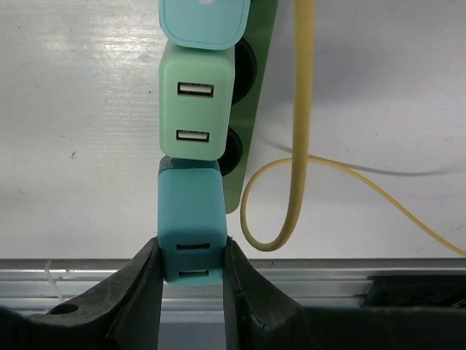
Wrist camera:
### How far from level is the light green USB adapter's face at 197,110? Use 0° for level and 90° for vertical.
2°

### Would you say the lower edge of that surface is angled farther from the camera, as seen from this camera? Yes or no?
Yes

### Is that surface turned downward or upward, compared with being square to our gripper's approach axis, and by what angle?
10° up

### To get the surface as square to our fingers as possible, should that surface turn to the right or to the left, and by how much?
Turn it 1° right

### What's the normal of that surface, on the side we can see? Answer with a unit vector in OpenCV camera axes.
(0.04, 0.57, -0.82)

